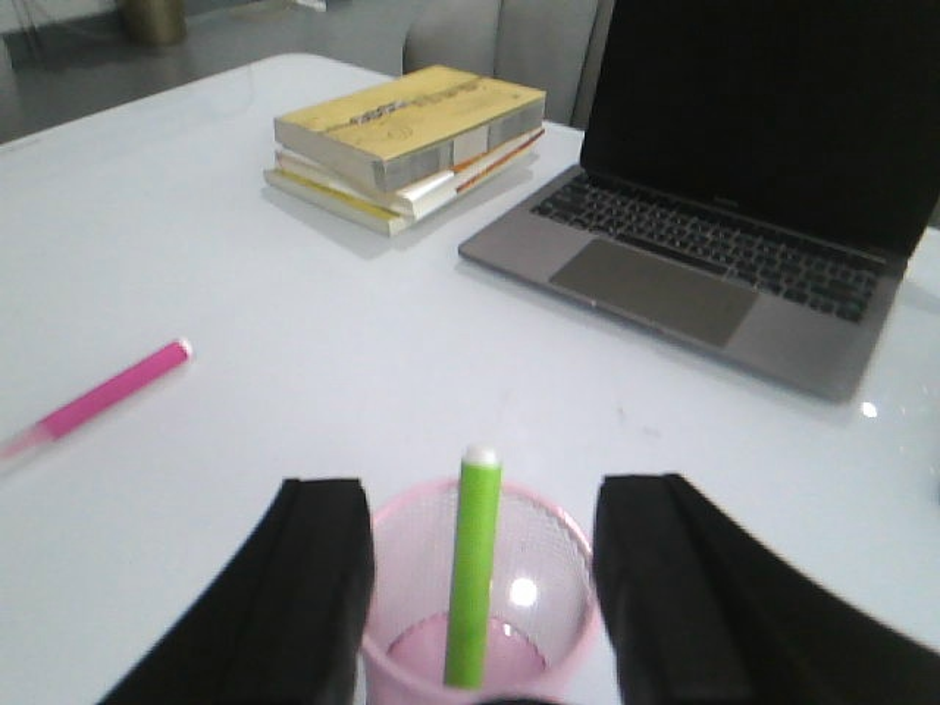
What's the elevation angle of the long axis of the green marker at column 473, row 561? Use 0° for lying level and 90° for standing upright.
64 deg
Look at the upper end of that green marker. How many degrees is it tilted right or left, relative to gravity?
right by 2 deg
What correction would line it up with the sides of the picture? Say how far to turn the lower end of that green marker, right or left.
turn it right by 5 deg
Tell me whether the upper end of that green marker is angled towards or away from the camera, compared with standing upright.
away
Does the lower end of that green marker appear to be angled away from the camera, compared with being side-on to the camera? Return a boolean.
true
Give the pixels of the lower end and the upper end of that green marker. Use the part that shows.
column 462, row 687 and column 484, row 447
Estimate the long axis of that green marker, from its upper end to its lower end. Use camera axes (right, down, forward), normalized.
[-0.08, 0.97, 0.25]
